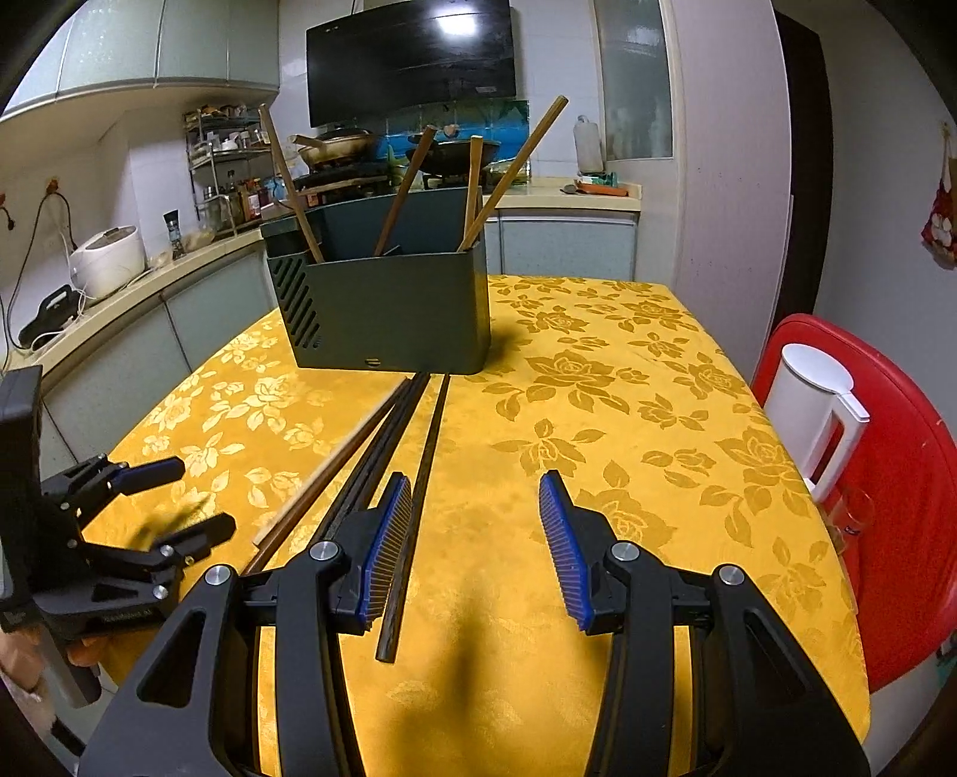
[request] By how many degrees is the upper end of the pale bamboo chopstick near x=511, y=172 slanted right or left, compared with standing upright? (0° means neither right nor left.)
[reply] right by 34 degrees
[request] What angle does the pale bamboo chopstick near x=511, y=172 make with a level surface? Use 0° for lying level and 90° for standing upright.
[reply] 51 degrees
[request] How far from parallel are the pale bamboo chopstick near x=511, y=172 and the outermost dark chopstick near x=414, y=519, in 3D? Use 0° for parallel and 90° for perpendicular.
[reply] 68 degrees
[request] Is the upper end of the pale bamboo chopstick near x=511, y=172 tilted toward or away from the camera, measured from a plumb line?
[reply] toward
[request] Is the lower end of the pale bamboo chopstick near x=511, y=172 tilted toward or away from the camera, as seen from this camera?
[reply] away
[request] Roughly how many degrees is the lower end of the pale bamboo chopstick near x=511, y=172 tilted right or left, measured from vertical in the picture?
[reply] left by 34 degrees
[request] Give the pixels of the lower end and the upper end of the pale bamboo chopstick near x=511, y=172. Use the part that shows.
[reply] x=461, y=252 and x=564, y=97
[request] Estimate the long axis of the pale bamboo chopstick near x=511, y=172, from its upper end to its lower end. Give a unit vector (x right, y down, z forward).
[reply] x=-0.44, y=0.45, z=0.78
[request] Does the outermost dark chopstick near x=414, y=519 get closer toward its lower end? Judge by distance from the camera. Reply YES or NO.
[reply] YES
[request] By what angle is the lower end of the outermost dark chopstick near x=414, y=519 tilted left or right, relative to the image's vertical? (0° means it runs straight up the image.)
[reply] left by 12 degrees
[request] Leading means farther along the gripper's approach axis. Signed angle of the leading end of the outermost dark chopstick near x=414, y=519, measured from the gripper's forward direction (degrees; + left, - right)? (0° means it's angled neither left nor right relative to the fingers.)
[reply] -4
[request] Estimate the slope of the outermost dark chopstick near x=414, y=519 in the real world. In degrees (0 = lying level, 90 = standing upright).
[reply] 1 degree
